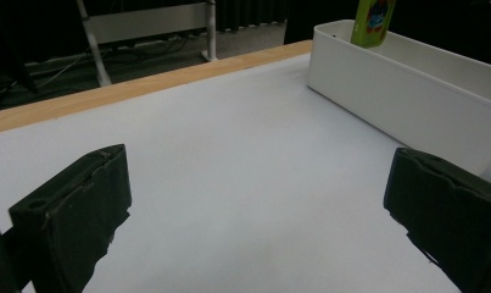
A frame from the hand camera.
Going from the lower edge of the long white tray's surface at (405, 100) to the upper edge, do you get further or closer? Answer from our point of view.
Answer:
Closer.
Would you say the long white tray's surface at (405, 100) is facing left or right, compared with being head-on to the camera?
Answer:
Left.
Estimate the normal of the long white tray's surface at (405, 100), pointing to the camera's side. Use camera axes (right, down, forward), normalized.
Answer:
[-0.82, 0.39, -0.43]
